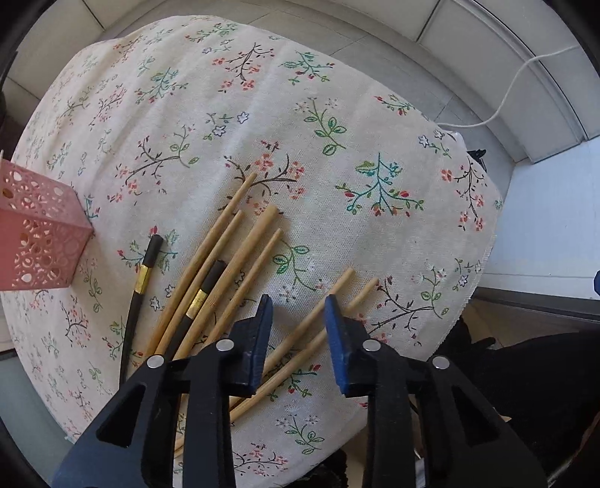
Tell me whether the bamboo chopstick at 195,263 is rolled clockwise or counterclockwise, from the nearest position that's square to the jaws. clockwise
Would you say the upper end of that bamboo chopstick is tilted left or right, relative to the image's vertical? right
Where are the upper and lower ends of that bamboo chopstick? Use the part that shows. 255,173 and 146,359
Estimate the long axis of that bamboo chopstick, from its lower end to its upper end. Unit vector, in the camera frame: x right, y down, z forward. (0.55, -0.83, 0.07)
